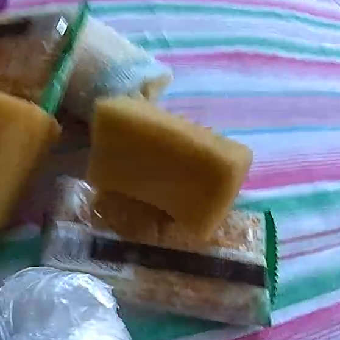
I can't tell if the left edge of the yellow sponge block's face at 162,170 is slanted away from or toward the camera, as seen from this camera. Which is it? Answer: Away
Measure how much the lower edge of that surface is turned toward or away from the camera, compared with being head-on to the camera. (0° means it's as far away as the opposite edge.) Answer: Away by 5°
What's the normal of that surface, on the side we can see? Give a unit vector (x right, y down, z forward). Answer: x=-0.35, y=0.08, z=-0.93
